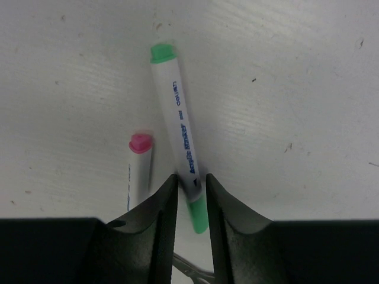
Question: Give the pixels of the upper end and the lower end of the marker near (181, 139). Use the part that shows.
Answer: (158, 44) and (203, 232)

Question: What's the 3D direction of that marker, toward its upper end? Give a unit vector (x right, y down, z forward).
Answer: (-0.20, -0.90, -0.40)

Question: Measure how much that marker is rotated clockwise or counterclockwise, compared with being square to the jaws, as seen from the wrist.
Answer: 12 deg CCW

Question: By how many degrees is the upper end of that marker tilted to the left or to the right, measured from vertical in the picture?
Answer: 13 deg left

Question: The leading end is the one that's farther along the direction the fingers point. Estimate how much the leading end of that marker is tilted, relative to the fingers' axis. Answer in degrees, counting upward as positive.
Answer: 65

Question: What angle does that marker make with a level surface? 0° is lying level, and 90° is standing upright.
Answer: 4 deg

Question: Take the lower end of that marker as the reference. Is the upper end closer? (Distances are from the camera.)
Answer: yep

